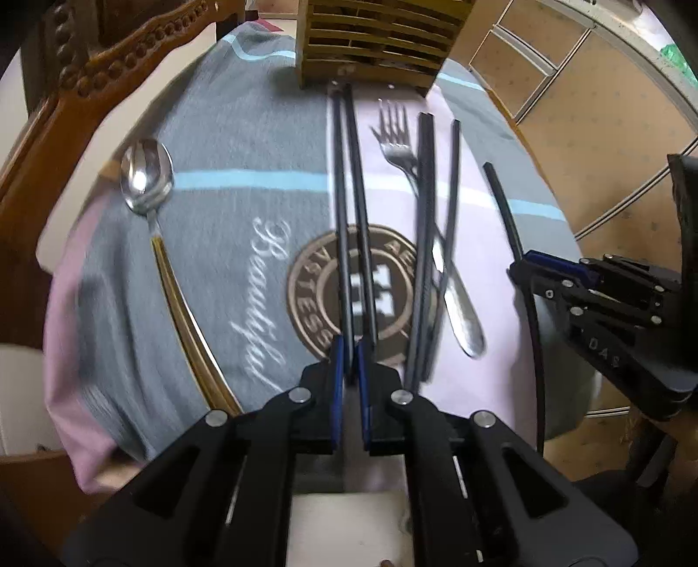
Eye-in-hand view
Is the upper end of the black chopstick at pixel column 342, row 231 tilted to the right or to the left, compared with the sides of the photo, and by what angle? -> left by 3 deg
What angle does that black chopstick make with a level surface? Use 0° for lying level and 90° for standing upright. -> 1 deg
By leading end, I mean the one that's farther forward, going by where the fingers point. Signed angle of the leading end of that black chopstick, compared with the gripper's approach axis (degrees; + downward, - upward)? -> -52
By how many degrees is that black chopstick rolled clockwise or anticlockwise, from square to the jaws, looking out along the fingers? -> anticlockwise by 4 deg
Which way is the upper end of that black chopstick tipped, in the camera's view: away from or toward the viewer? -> away
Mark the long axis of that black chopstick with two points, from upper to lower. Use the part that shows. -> column 335, row 88 and column 350, row 375
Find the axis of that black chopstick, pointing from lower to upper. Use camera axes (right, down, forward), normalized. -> (-0.06, -0.93, 0.36)
